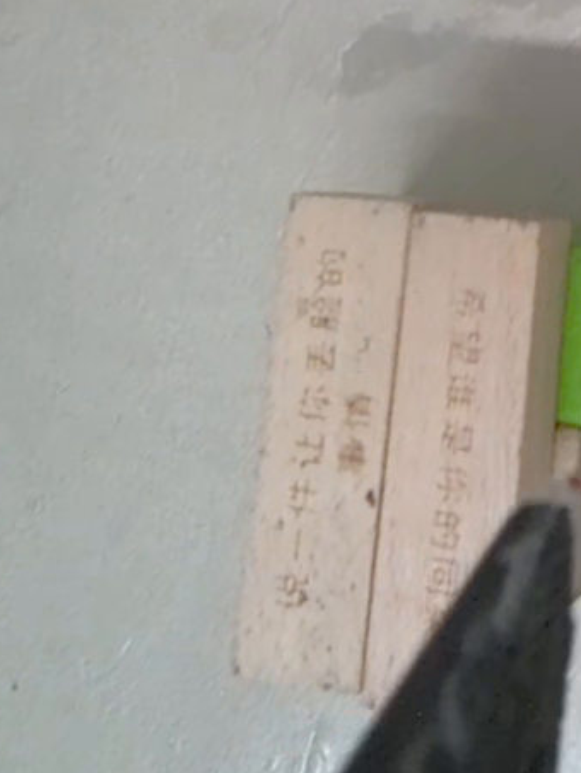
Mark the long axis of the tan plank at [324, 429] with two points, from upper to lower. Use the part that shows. [345, 195] and [300, 697]
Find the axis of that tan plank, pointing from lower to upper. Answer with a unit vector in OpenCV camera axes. (0.03, -0.99, -0.16)
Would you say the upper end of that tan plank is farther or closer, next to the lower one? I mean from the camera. Closer.
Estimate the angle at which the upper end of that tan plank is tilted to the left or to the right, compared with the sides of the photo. 5° to the right.
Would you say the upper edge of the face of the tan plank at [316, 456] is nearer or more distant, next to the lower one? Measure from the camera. Nearer.
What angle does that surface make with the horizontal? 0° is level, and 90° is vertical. 0°.
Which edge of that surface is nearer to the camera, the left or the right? The right edge.
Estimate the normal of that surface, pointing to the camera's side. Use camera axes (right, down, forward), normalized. (-0.56, 0.11, -0.82)
